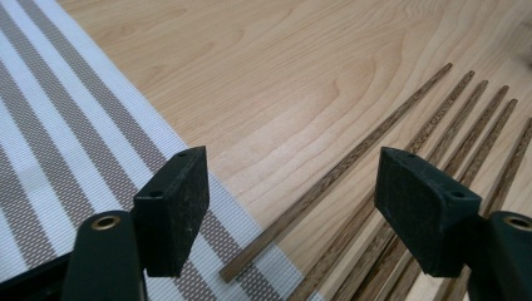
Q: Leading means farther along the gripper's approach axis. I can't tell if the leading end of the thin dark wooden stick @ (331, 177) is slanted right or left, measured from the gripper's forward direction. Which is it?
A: Right.
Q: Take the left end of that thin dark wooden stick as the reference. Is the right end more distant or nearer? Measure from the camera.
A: More distant.
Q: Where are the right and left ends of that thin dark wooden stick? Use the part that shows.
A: (451, 64) and (223, 278)
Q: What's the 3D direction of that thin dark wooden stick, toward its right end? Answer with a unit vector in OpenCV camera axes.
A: (0.73, -0.54, 0.42)
